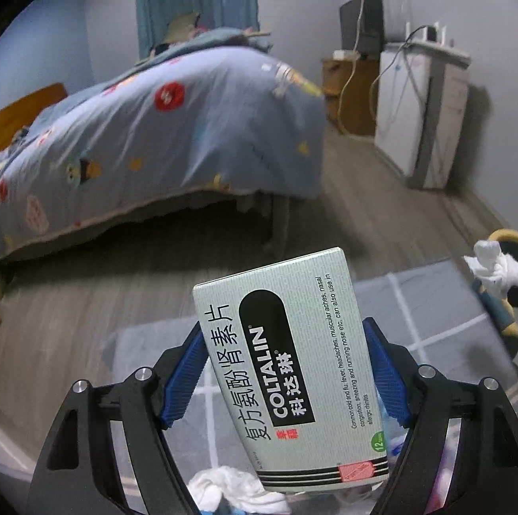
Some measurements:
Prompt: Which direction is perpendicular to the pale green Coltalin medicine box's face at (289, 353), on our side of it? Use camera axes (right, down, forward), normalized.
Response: [-0.26, -0.16, -0.95]

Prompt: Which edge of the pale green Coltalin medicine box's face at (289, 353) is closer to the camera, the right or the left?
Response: right

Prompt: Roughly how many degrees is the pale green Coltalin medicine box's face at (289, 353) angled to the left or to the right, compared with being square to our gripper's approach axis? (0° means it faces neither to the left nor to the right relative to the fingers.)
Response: left by 10°

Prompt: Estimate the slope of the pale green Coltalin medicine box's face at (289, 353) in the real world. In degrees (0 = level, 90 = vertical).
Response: 34°

